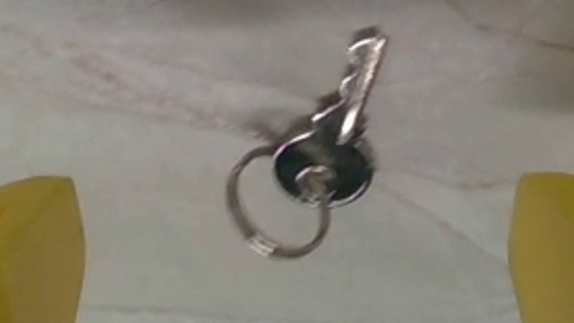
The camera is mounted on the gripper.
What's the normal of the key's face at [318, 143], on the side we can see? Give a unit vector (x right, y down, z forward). (-0.21, 0.67, -0.71)
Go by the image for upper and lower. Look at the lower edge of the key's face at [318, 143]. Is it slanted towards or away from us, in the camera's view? away
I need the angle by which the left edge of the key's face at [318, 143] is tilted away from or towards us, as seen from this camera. away by 14°
